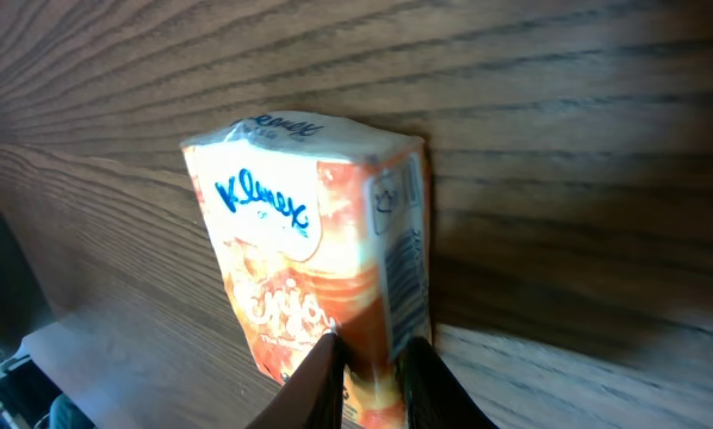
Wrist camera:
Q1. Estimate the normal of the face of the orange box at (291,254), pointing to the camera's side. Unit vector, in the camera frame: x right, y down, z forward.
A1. [-0.59, 0.37, -0.71]

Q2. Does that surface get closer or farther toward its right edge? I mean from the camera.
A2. Closer.

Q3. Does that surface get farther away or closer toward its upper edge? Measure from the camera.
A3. Closer.

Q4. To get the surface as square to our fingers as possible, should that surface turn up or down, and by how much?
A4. Turn it up by 2°.

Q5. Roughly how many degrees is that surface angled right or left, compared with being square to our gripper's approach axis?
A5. Left by 33°.

